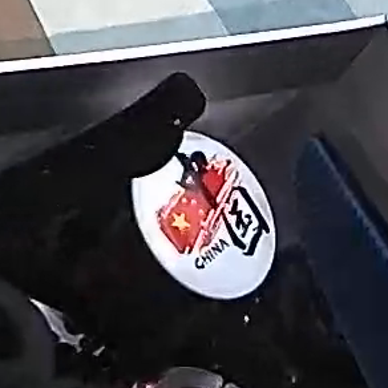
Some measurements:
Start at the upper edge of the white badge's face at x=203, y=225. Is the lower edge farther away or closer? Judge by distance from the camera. closer
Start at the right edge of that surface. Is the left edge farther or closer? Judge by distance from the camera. closer
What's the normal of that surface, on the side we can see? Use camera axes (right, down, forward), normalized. [0.60, -0.40, -0.69]
